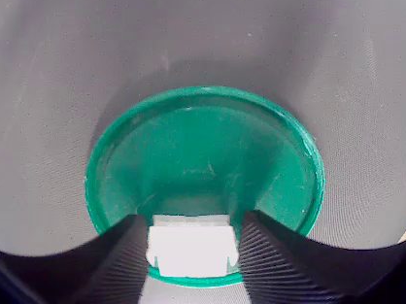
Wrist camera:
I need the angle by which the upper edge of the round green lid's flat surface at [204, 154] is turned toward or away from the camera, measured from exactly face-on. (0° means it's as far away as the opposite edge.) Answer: 15 deg toward the camera
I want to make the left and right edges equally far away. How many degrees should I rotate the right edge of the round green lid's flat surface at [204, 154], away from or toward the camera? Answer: turn it 2 deg toward the camera
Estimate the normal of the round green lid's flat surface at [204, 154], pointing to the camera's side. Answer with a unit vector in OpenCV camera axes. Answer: [0.02, 0.25, -0.97]
